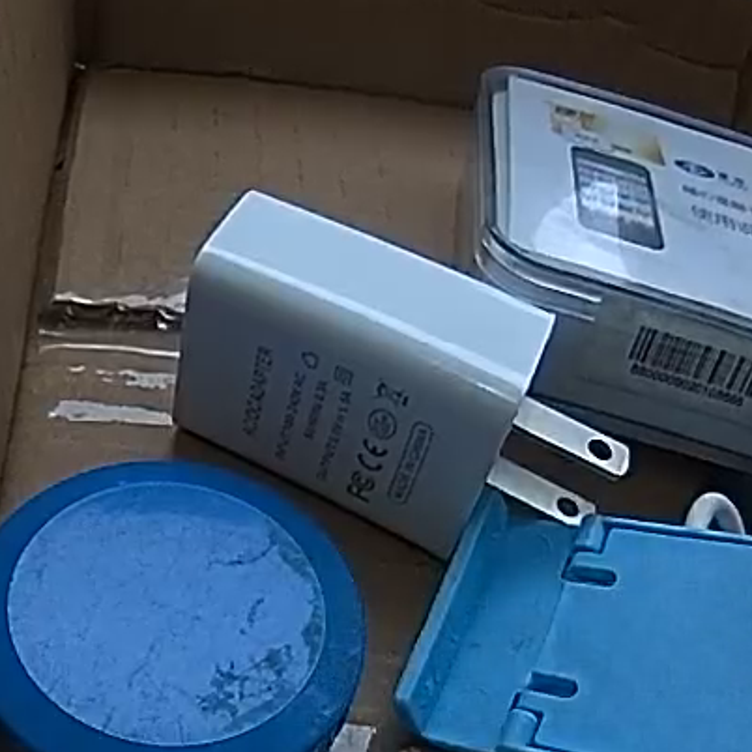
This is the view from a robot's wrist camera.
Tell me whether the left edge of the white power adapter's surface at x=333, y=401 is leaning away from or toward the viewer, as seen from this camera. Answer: away from the viewer
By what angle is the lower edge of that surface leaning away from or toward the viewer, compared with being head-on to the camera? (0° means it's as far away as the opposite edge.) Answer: away from the viewer by 36 degrees
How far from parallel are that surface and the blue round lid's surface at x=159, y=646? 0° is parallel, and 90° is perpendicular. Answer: 86 degrees
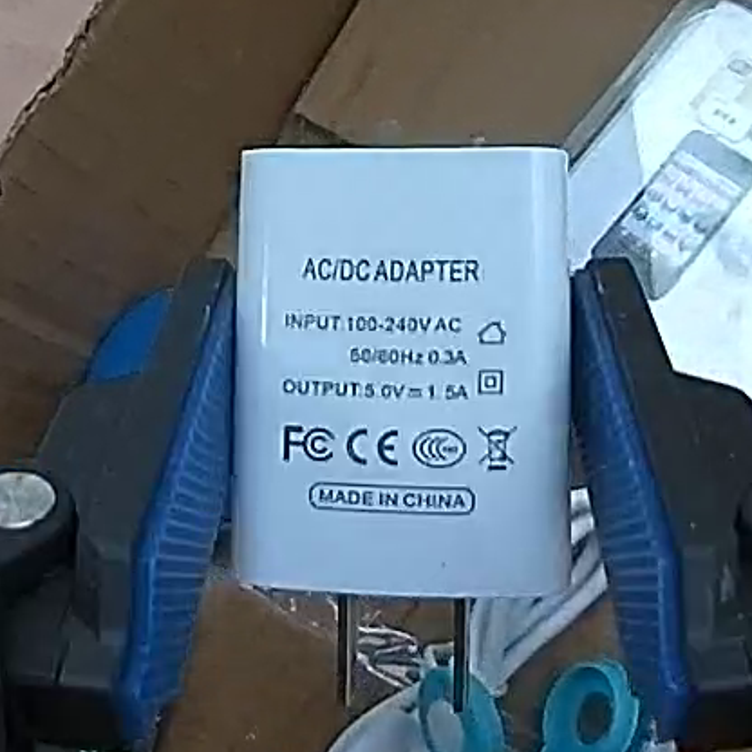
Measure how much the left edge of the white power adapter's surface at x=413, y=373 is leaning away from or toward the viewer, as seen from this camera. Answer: away from the viewer by 2 degrees
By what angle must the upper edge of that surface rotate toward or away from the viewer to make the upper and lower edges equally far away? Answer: turn it toward the viewer by 3 degrees
